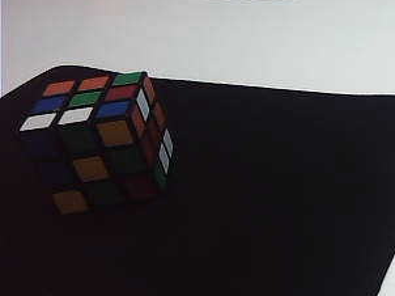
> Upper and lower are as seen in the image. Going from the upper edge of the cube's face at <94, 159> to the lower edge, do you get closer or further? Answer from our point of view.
further
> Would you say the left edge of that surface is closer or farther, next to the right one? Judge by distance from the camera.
farther
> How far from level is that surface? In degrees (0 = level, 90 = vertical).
89°
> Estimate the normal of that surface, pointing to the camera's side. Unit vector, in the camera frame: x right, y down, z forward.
[-0.07, 0.55, -0.83]
